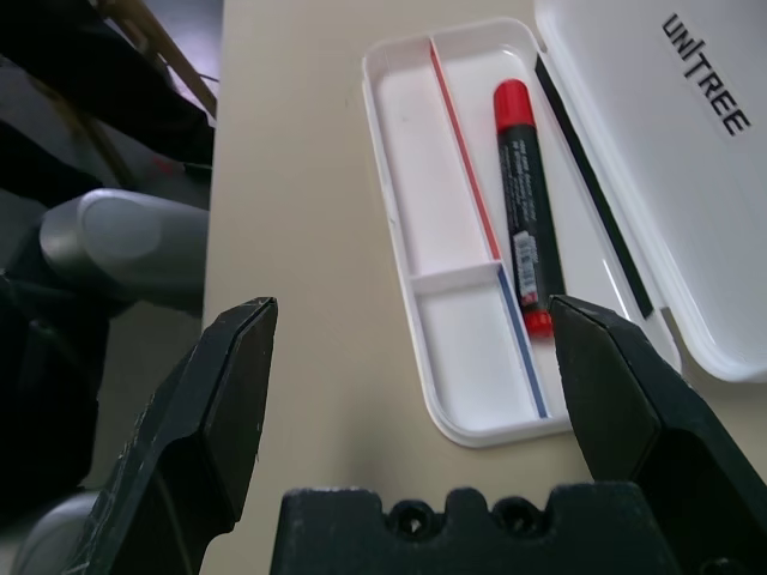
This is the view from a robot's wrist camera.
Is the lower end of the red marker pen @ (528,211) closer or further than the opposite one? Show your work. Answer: Ends: lower (546,337); upper (508,80)
Axis, upper to lower (right, down, forward): x=-0.01, y=0.91, z=-0.42
Result: Closer.
